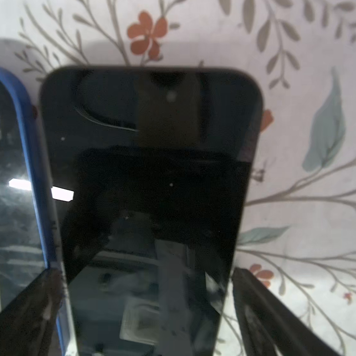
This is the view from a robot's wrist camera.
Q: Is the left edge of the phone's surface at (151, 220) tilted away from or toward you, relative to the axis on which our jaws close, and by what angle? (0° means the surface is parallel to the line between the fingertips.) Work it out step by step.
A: Normal (right, down, forward): [0.10, 0.44, -0.89]
Line between the fingertips: [0.99, -0.01, 0.15]
Result: Away from me by 3°.
